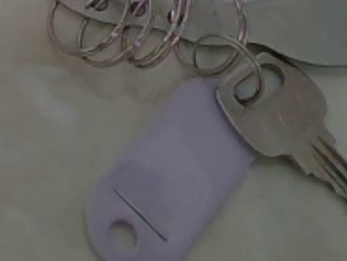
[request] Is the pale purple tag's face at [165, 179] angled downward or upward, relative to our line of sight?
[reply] Upward.
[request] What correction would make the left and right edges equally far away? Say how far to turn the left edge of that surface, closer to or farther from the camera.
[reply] Turn it farther from the camera by 9°.
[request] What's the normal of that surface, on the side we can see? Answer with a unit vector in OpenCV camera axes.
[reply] [0.16, -0.33, -0.93]
